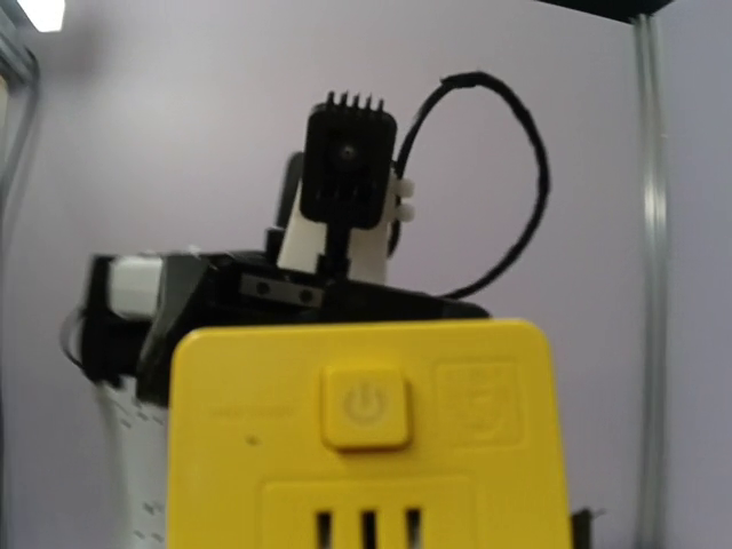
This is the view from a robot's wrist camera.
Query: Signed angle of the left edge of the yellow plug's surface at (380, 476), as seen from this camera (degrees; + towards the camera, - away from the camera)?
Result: 3
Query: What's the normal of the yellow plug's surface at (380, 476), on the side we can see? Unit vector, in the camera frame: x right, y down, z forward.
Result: x=0.03, y=-0.39, z=-0.92
